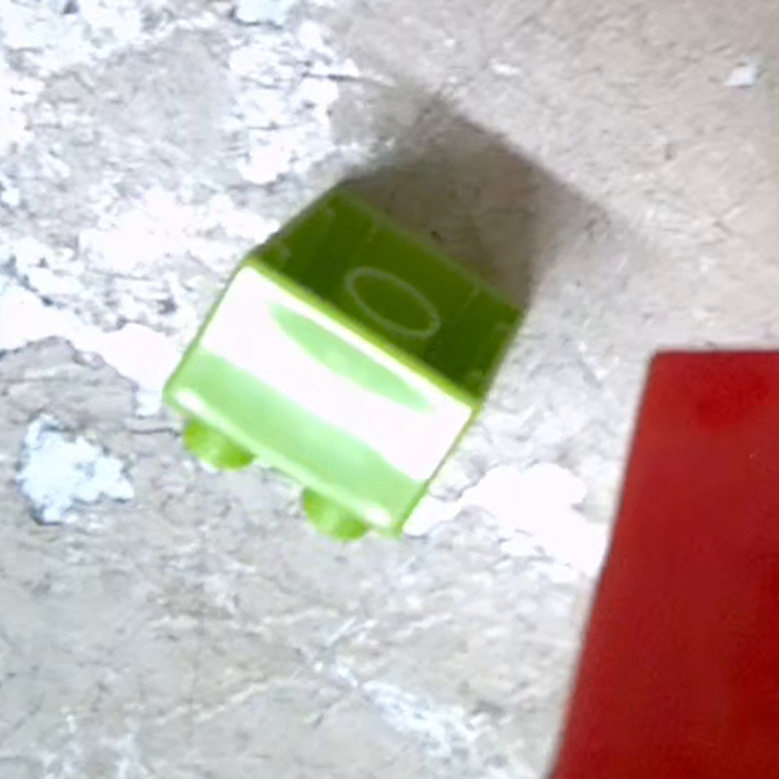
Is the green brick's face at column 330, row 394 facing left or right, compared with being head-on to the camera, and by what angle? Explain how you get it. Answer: Normal (right, down, forward): (-0.22, 0.35, -0.91)
Result: 16 degrees left
